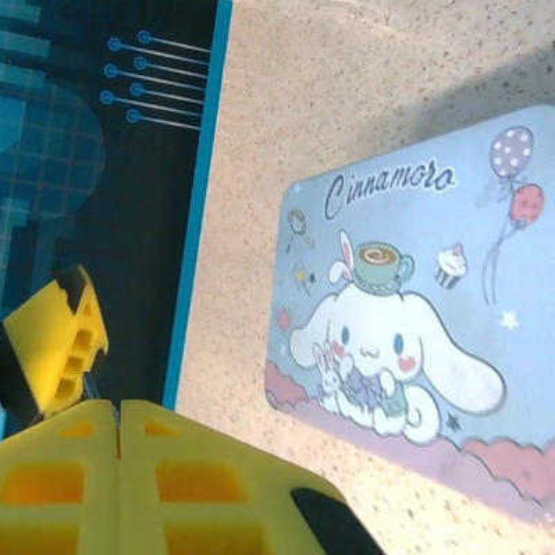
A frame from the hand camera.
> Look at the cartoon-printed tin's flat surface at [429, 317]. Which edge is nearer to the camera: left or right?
The right edge.
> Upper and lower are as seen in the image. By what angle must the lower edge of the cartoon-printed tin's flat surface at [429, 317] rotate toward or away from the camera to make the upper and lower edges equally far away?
Turn it 6 deg away from the camera.
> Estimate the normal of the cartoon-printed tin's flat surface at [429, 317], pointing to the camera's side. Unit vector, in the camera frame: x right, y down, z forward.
[-0.87, -0.11, -0.48]
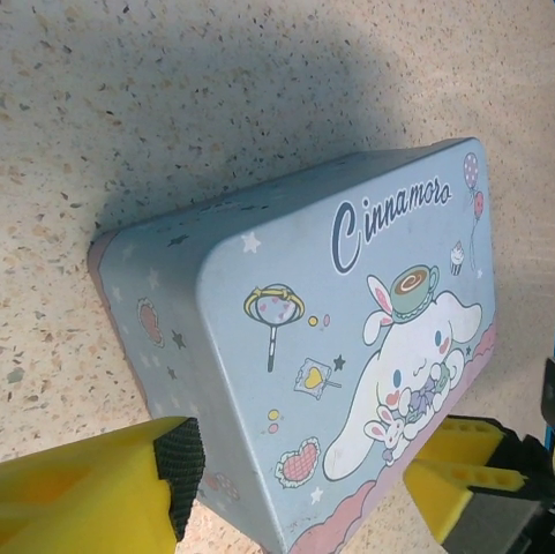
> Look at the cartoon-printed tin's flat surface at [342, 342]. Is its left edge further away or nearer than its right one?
Nearer.
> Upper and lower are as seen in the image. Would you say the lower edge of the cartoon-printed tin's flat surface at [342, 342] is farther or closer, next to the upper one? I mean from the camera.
Farther.
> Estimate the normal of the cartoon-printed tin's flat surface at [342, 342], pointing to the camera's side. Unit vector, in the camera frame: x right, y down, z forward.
[0.64, 0.11, -0.76]
